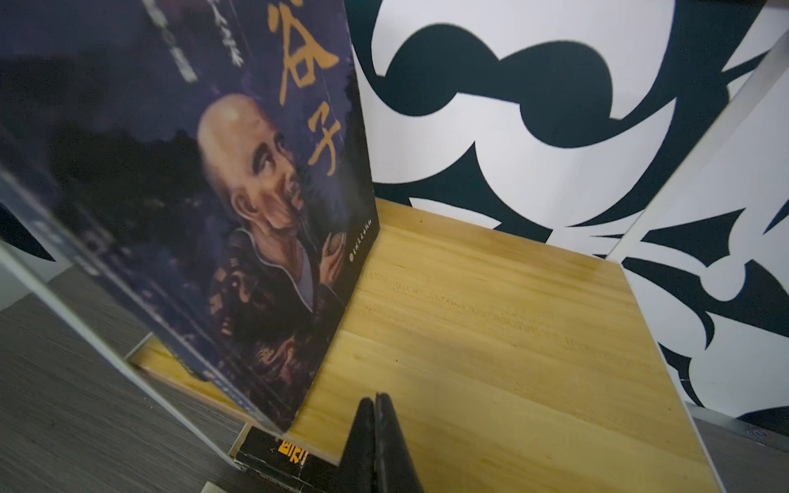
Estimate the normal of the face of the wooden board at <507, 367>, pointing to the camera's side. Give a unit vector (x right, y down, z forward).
(0.12, -0.74, -0.66)

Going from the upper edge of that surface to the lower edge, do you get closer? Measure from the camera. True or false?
True

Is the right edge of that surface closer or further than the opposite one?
Further

